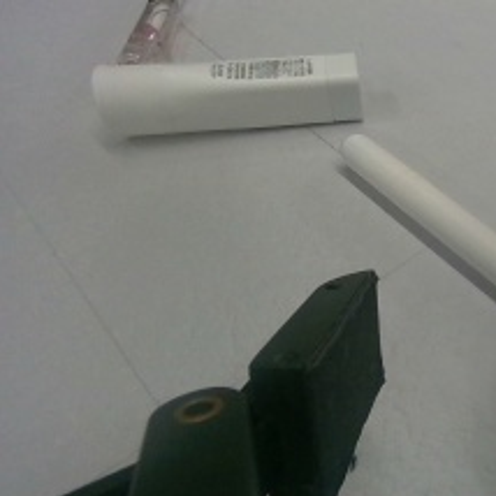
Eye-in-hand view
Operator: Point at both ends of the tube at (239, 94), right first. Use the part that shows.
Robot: (360, 84) and (96, 106)
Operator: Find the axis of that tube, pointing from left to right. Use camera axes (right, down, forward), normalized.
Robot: x=0.96, y=-0.16, z=-0.22
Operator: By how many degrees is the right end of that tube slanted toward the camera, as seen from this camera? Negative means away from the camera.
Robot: 11
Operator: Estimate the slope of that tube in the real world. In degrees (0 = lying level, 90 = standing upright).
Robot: 1°
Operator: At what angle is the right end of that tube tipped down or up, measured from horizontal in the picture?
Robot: up by 5°
